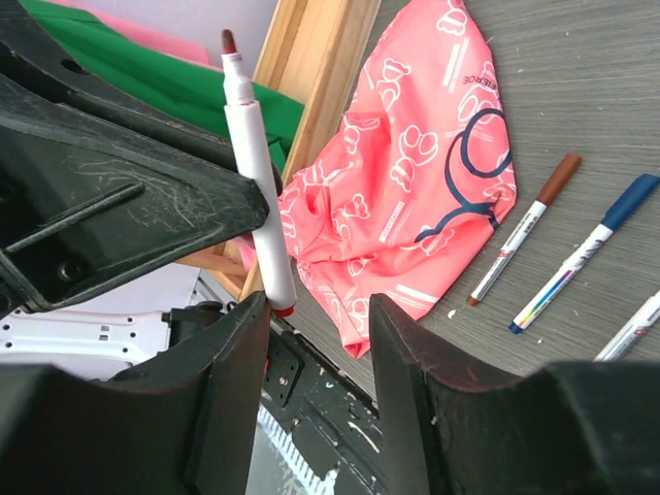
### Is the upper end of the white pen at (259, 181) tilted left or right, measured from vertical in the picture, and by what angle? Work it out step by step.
Ends: upper (226, 30); lower (288, 315)
Result: 12 degrees left.

